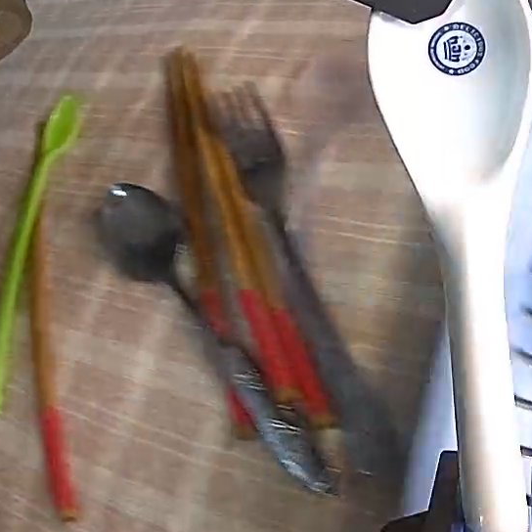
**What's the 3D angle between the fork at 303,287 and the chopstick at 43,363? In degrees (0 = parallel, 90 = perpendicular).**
3°

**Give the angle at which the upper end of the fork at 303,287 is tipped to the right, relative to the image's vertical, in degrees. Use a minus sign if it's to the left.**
-22

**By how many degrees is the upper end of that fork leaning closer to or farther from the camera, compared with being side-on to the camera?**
farther from the camera by 36°

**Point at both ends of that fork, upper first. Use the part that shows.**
232,88 and 388,482

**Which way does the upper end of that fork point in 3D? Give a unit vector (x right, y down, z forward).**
x=-0.29, y=-0.77, z=0.56

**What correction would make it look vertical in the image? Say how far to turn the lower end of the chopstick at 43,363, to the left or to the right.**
turn it to the left by 5°

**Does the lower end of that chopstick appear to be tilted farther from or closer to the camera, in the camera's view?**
closer to the camera

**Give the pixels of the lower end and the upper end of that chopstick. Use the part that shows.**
68,521 and 38,203

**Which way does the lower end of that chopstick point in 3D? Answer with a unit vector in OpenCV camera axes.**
x=0.24, y=0.80, z=-0.55

